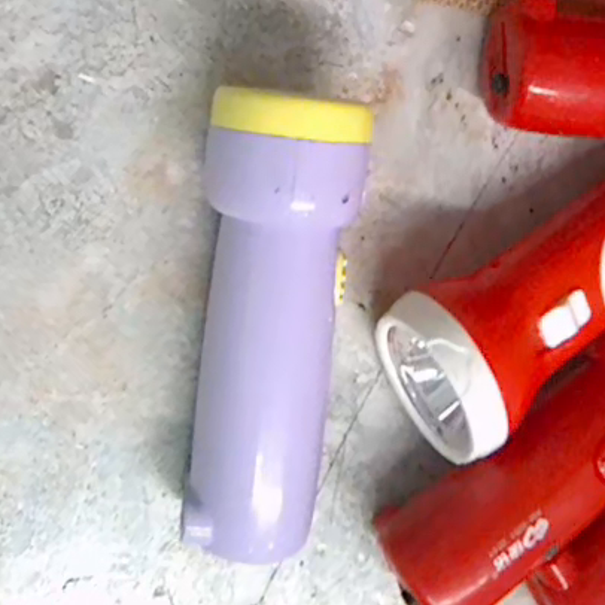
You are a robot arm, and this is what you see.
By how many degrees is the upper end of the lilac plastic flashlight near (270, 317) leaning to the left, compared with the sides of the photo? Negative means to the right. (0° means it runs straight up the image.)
-7
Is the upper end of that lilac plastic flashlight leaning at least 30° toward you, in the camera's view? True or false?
False
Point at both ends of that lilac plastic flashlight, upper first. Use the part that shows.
(298, 95) and (239, 561)
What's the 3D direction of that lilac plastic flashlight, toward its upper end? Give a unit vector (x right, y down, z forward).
(0.13, -0.94, -0.30)
